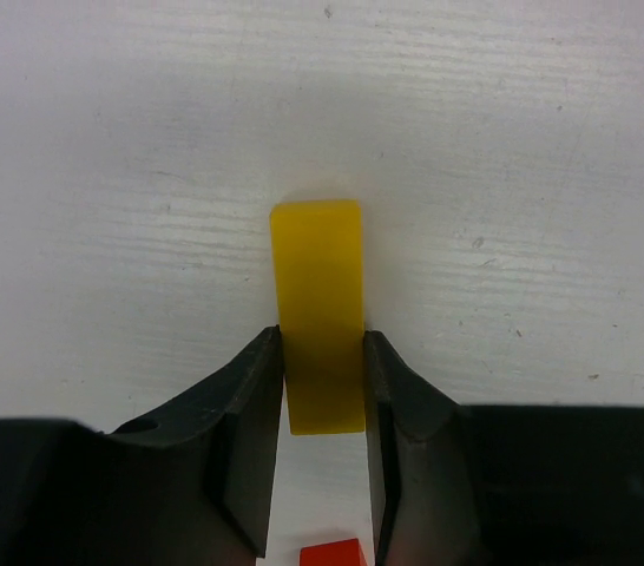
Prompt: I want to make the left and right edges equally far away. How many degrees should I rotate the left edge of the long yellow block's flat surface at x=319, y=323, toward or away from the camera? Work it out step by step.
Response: Normal (right, down, forward): x=-0.01, y=0.34, z=-0.94
Result: Turn it 1° toward the camera

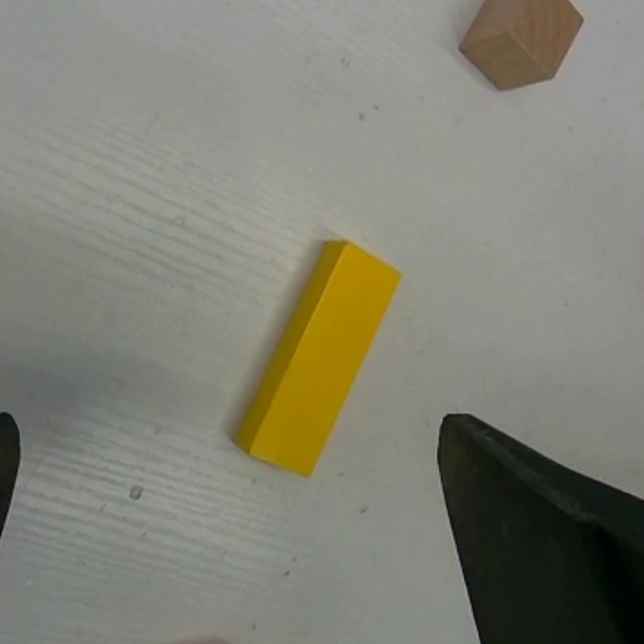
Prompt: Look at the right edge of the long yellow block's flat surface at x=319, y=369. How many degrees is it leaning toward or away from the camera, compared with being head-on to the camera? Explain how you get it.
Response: Normal (right, down, forward): x=0.47, y=0.12, z=-0.87
Result: 29° away from the camera

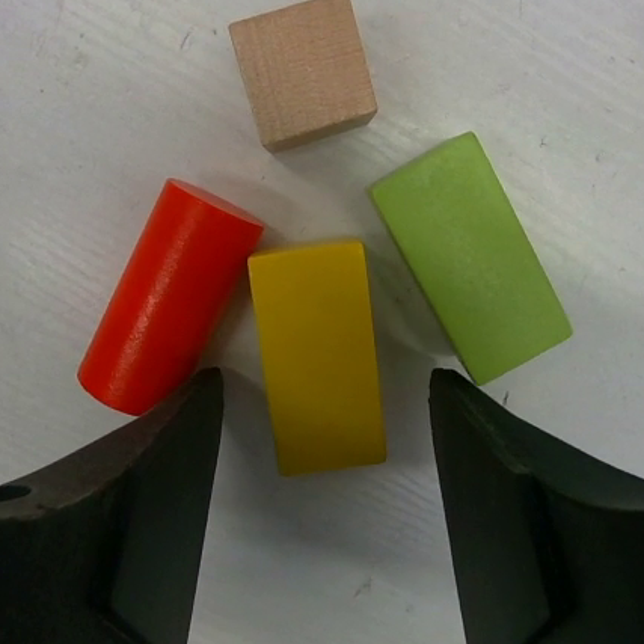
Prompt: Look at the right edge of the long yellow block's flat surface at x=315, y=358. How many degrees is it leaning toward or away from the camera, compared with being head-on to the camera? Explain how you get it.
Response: Normal (right, down, forward): x=0.00, y=0.21, z=-0.98
Result: 1° toward the camera

